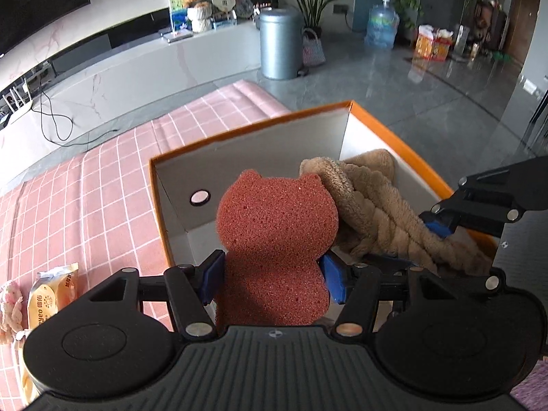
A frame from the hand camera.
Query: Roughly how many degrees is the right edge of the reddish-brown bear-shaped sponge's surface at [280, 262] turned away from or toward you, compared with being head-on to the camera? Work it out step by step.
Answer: Normal (right, down, forward): (-0.06, -0.07, -1.00)
Result: Toward me by 2°.
